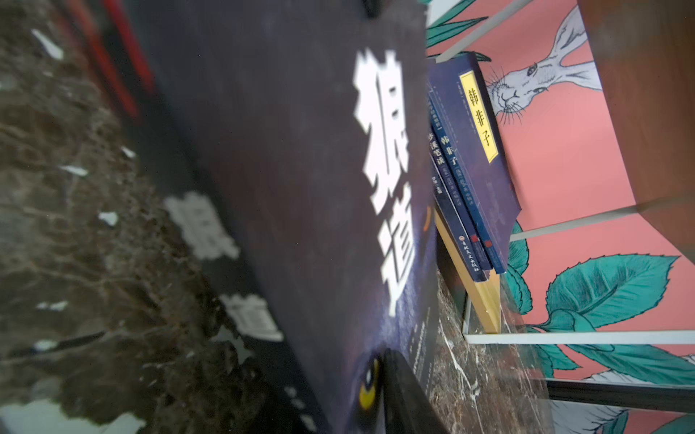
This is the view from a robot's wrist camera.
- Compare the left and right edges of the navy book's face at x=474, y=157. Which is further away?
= the right edge
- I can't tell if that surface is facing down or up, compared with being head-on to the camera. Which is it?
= up
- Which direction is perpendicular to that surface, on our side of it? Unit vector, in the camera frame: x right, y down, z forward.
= x=0.66, y=-0.23, z=-0.72
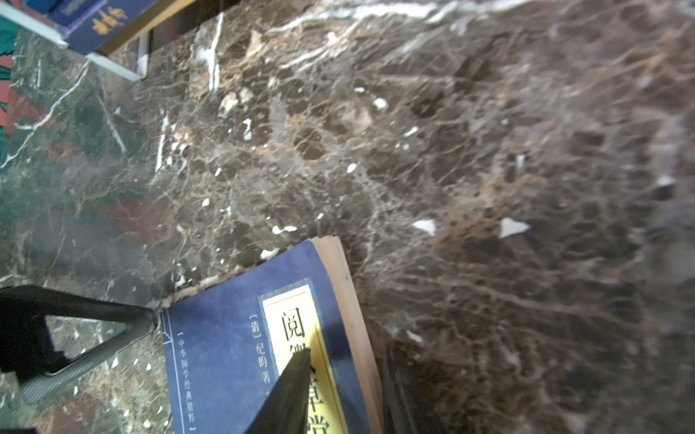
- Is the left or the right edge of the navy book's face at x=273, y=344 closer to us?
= the right edge
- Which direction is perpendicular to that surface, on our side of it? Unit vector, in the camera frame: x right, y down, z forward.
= x=-0.48, y=-0.07, z=-0.87
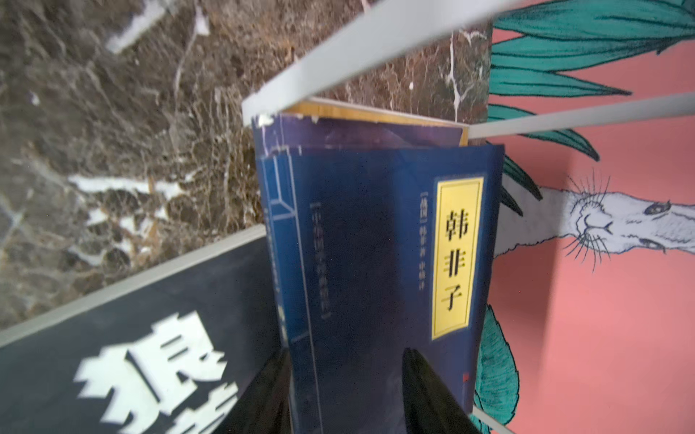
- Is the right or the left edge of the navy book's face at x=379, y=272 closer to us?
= the left edge
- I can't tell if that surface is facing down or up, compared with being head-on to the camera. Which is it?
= down
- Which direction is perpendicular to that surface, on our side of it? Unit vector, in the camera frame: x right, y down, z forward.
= x=0.48, y=0.15, z=-0.86
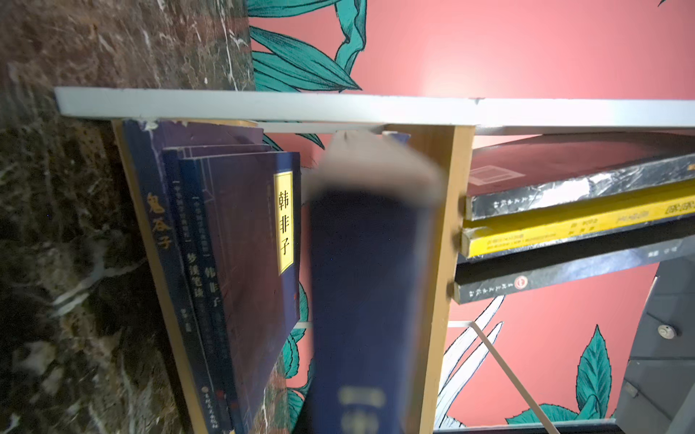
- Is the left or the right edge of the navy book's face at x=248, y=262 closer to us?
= the left edge
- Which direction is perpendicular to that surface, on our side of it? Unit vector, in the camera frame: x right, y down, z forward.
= x=0.99, y=0.04, z=-0.12
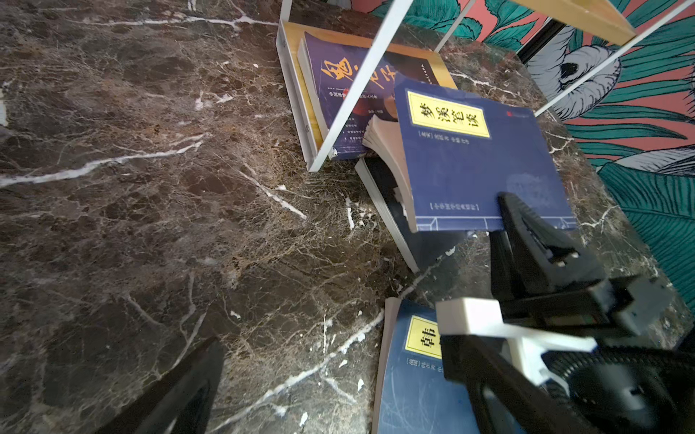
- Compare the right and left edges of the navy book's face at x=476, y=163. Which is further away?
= the right edge
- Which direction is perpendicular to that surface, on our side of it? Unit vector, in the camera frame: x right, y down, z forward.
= x=0.29, y=-0.32, z=-0.90
